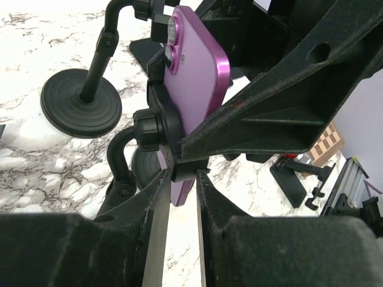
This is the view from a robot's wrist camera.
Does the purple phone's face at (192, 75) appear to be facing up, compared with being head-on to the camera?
no

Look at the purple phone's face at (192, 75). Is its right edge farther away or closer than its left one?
closer

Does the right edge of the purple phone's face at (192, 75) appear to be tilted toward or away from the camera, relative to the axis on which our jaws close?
toward the camera

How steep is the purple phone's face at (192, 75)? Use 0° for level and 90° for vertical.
74°

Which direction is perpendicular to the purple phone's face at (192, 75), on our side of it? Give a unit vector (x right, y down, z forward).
(-0.92, 0.18, -0.36)

